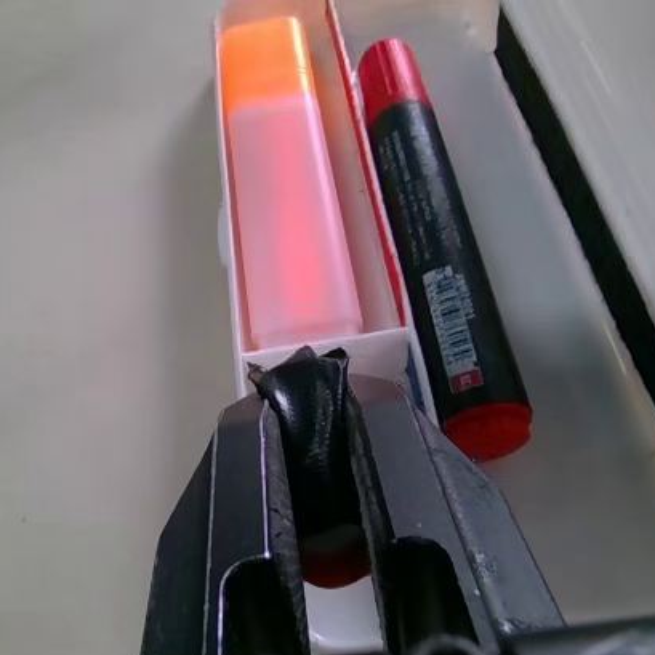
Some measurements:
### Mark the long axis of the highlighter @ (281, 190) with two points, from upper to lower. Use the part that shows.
(261, 15) and (298, 344)

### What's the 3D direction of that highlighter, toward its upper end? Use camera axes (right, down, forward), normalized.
(-0.12, -0.85, 0.51)

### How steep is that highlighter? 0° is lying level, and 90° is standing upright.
3°

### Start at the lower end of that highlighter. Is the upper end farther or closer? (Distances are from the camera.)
farther

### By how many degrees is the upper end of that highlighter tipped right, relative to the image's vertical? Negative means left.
-6

